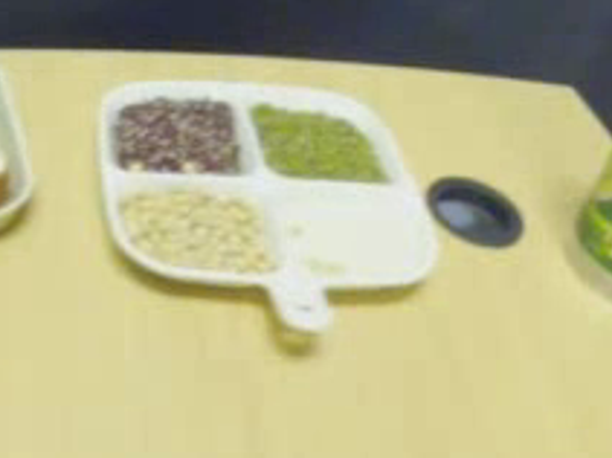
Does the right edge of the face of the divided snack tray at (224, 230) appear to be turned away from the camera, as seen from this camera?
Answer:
yep
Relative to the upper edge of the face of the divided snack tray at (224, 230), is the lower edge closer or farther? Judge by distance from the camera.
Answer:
closer
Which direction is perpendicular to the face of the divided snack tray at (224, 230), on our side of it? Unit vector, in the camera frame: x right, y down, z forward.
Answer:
[0.23, -0.72, -0.65]
